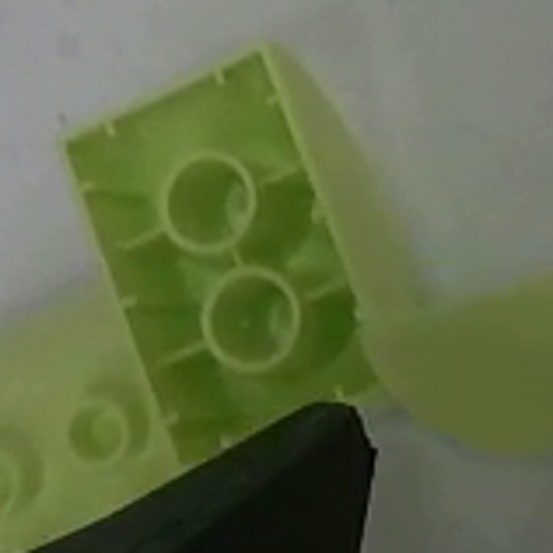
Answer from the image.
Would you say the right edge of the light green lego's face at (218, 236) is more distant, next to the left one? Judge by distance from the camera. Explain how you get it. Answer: Normal (right, down, forward): [-0.38, -0.04, -0.93]
Result: No.
